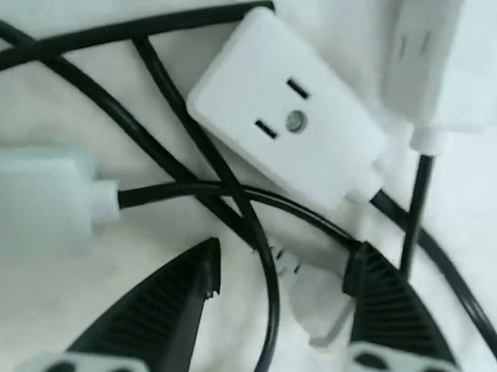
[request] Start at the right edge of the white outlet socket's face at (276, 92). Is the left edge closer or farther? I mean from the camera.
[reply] closer
